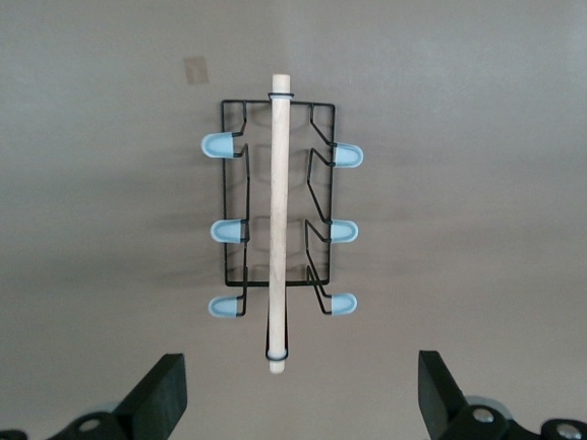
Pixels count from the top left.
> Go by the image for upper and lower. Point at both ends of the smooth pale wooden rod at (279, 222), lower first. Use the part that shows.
(275, 373) and (282, 74)
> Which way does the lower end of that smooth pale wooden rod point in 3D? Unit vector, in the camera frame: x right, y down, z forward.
(-0.03, 0.97, 0.25)
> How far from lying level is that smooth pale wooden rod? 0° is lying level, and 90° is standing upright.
0 deg.
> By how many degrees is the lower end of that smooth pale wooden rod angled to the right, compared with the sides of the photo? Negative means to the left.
-1
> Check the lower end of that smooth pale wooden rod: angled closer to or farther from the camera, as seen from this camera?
Farther.
